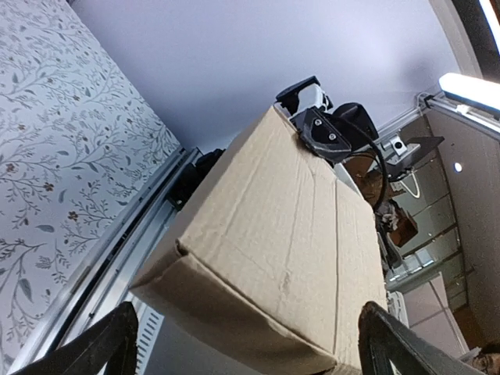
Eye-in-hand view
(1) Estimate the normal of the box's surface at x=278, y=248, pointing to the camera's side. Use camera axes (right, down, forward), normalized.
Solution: [0.66, -0.54, -0.52]
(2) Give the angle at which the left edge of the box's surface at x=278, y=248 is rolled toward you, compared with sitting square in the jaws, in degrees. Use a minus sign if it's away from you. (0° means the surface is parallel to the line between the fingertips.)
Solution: 41
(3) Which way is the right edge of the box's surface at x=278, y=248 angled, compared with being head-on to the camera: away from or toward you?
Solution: Away.
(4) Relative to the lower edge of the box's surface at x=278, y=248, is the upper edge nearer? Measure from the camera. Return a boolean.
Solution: False
